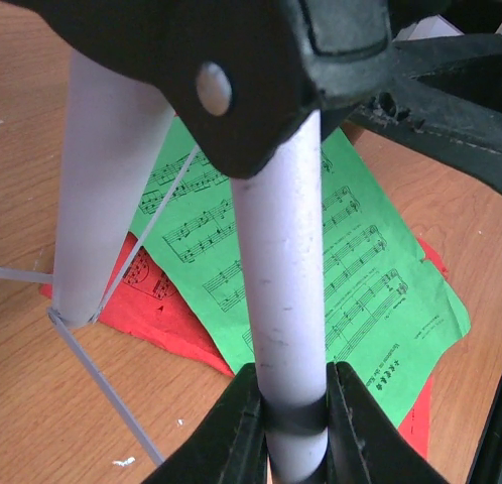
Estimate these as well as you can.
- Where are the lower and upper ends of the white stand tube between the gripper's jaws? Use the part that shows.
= (298, 482) and (274, 114)
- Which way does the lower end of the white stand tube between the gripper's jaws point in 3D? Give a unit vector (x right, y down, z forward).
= x=0.10, y=0.90, z=0.43
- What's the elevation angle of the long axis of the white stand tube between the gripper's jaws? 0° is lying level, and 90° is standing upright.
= 43 degrees
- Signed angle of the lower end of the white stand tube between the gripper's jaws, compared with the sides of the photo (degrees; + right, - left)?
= 4
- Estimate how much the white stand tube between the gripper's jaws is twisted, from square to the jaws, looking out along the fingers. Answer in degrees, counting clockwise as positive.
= -2
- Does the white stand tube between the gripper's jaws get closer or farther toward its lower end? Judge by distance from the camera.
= Farther
